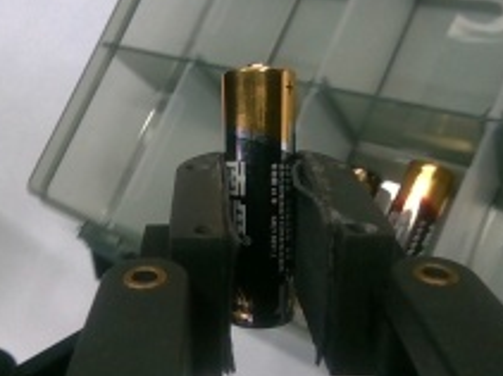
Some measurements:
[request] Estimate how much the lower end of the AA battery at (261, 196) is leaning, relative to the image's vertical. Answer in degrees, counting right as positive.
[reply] 4
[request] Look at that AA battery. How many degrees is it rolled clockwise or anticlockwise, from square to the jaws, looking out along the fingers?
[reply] anticlockwise by 5°
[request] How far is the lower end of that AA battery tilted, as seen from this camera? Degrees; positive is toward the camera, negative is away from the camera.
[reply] -9
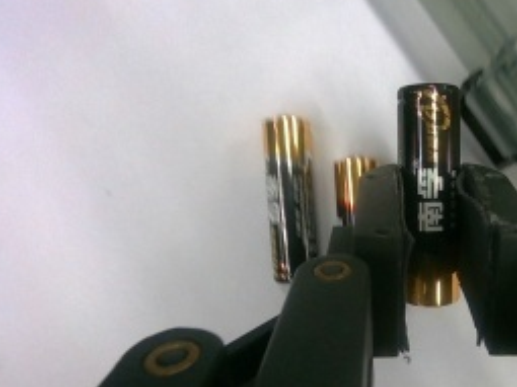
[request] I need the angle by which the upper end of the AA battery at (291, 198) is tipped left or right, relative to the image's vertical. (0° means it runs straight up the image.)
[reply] left by 5°
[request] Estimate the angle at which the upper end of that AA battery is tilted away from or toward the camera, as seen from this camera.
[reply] 0°
